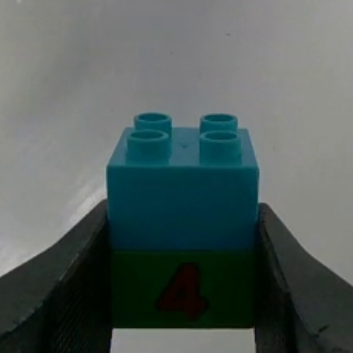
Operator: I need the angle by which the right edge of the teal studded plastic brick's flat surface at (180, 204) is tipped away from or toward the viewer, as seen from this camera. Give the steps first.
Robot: Normal (right, down, forward): x=-0.03, y=0.34, z=-0.94
Result: 2° toward
